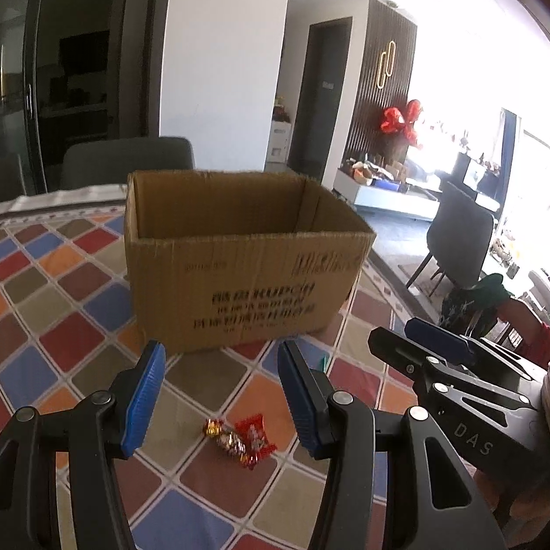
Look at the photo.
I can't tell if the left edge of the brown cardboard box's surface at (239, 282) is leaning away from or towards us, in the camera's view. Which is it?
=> Towards.
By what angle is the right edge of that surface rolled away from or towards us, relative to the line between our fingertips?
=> 13 deg away.
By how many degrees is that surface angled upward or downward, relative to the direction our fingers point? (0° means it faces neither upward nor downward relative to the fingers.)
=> 28 deg down.
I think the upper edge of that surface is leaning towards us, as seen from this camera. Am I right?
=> Yep.
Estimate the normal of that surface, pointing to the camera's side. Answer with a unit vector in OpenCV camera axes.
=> (0.36, 0.67, -0.65)
